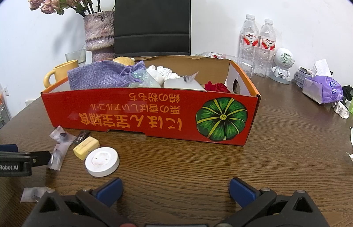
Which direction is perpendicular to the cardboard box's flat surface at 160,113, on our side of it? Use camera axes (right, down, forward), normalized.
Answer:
x=-0.16, y=0.52, z=-0.84
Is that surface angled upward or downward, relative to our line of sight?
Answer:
Down.
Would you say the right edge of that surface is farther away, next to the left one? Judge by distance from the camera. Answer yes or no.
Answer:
No.
